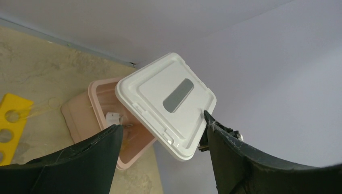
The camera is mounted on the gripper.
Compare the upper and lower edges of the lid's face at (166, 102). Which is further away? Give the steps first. Normal (right, down, forward): x=0.63, y=-0.45, z=-0.64
Result: Upper
